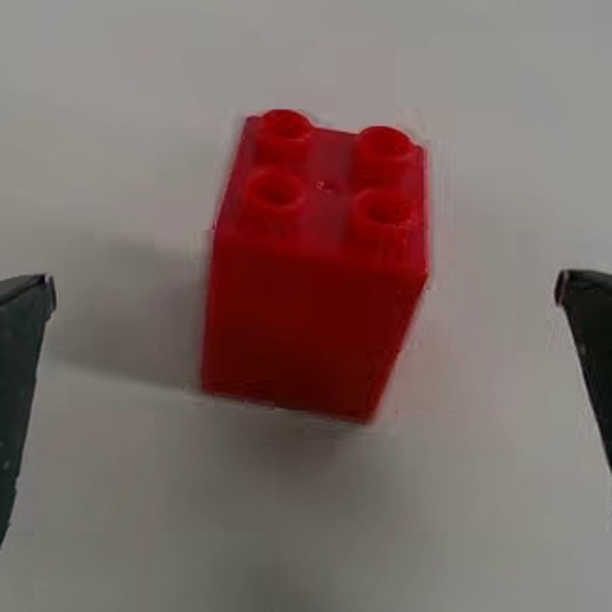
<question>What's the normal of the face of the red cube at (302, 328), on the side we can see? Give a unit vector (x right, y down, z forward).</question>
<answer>(-0.10, 0.72, -0.69)</answer>
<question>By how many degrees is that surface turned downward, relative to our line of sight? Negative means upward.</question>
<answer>48</answer>
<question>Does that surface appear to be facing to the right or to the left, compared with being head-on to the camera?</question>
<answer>Left</answer>
